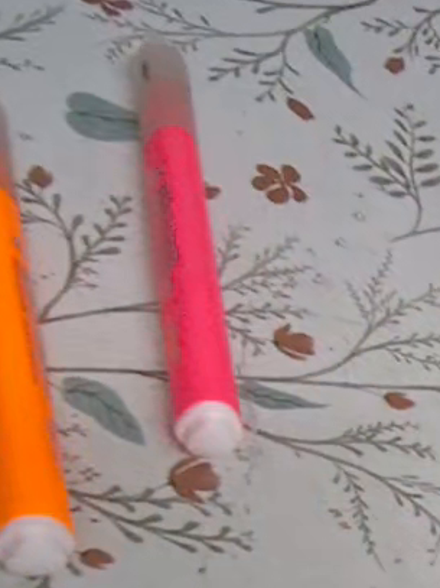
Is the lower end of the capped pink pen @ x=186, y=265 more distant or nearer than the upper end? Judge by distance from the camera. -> Nearer
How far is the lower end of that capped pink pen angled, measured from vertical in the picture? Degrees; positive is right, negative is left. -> 7
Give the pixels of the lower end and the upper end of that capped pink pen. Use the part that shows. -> x=209, y=458 and x=160, y=45
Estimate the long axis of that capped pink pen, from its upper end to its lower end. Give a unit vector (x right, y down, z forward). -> x=0.06, y=0.69, z=-0.72
